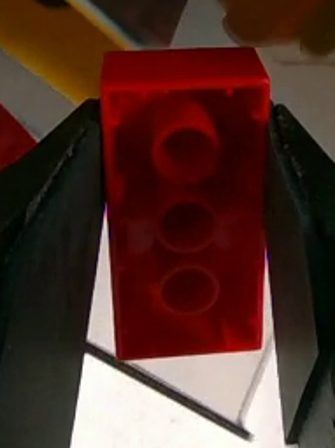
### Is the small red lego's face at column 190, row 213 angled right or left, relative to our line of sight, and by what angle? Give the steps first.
Normal (right, down, forward): x=0.03, y=0.54, z=-0.84
Result: 4 degrees right.

